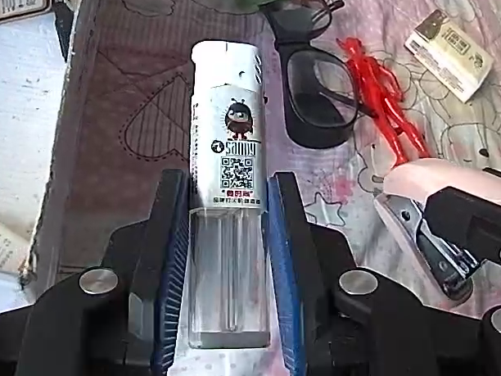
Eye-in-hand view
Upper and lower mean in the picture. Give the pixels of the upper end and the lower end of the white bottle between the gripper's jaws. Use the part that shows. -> (225, 41) and (230, 347)
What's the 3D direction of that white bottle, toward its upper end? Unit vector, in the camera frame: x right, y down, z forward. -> x=-0.03, y=-0.98, z=0.18
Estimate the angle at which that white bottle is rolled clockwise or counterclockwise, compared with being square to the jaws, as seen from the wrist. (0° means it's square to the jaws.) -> counterclockwise by 1 deg
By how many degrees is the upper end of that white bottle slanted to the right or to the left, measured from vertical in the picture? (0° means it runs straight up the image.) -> to the left by 1 deg
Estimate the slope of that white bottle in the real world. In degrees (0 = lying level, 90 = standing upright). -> 14 deg
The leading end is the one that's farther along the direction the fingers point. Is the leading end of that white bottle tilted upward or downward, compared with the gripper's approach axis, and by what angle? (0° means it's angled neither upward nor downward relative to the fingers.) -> upward by 49 deg
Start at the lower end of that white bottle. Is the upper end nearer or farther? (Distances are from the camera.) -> farther
